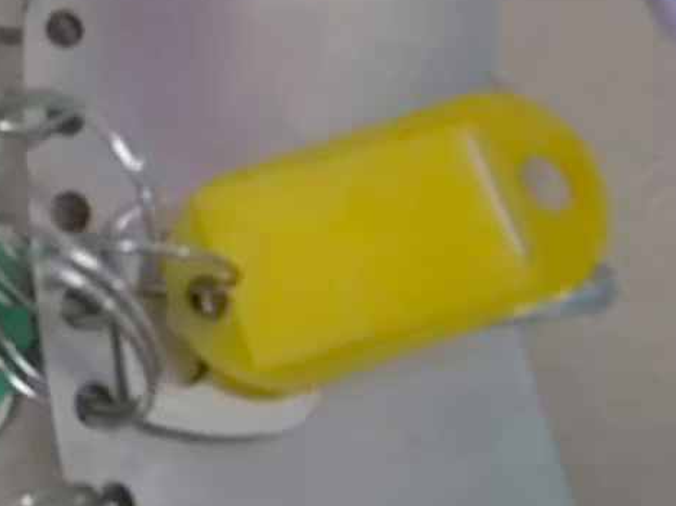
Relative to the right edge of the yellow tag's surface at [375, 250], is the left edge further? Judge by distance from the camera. No
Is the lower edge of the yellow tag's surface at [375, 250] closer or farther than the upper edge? Closer
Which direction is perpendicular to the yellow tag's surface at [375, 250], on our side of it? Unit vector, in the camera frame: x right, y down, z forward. [0.38, -0.27, -0.88]
